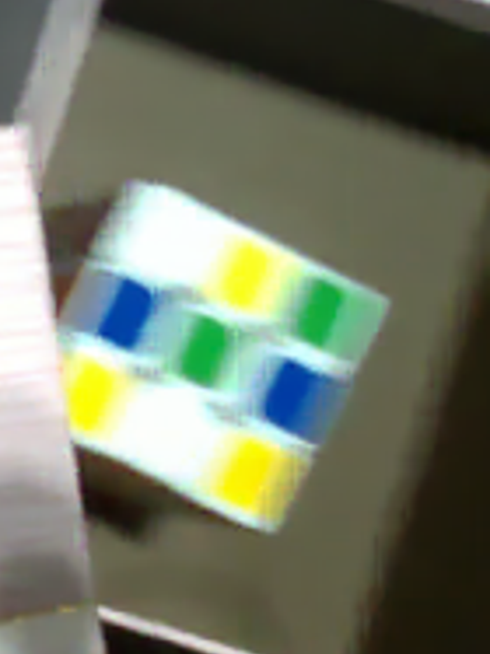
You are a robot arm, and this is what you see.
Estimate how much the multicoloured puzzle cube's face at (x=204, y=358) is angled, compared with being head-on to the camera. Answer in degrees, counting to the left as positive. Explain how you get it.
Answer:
Normal (right, down, forward): [0.51, -0.02, -0.86]
Result: -30
